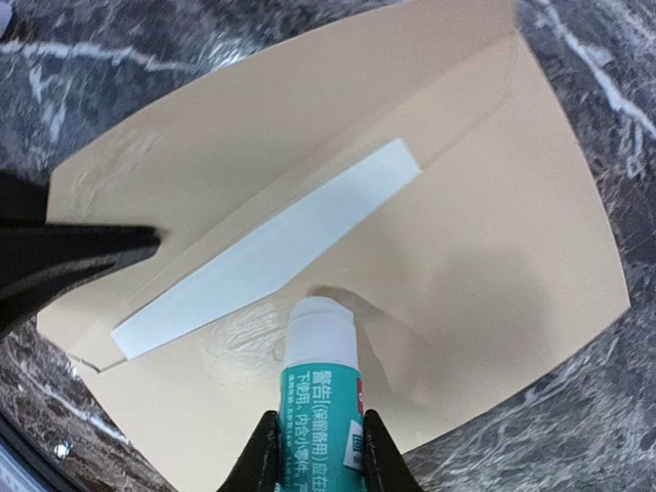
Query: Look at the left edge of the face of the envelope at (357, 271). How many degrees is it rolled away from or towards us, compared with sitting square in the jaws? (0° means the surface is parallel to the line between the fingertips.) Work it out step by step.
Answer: Normal (right, down, forward): [-0.06, 0.18, -0.98]
Line between the fingertips: [1.00, -0.01, 0.02]
Result: 5 degrees away from us
